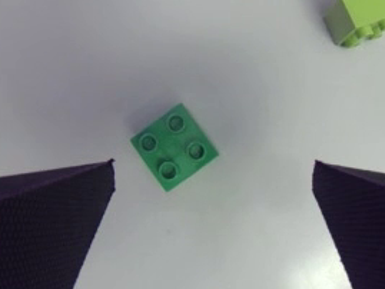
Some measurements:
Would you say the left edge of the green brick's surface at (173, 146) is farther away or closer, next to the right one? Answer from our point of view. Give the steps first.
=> Normal (right, down, forward): x=-0.13, y=0.02, z=-0.99
Result: farther away
